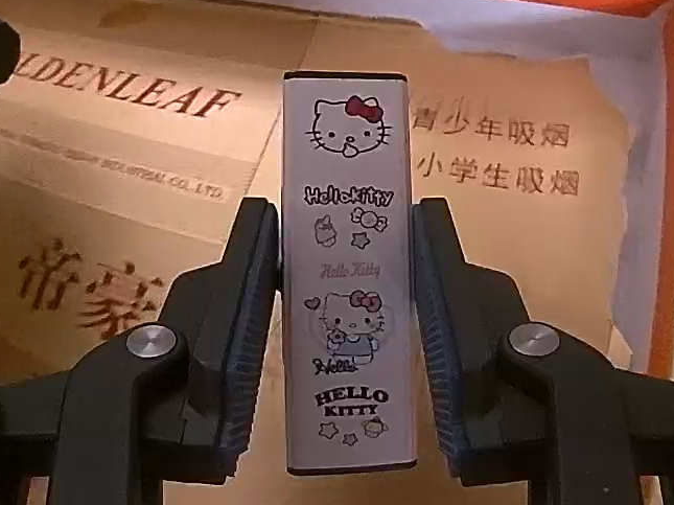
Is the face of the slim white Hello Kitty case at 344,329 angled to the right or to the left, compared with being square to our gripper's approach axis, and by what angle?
6° right
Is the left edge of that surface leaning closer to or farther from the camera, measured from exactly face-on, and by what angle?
4° closer
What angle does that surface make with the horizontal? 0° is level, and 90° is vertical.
16°
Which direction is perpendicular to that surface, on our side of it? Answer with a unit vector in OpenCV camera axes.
(0.07, -0.13, -0.99)
